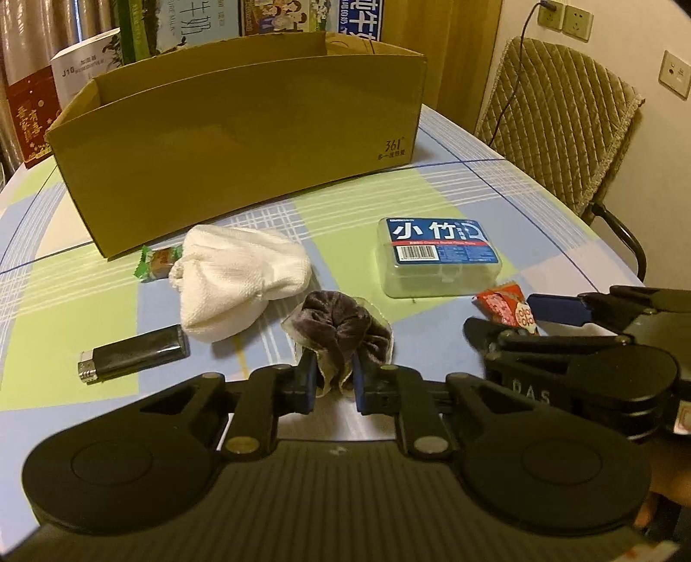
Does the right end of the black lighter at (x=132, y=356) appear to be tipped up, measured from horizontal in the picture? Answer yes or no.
Yes.
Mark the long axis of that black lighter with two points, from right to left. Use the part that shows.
(x=188, y=338) and (x=77, y=373)
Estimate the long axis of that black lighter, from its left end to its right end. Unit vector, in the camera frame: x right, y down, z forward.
[0.89, -0.30, 0.36]
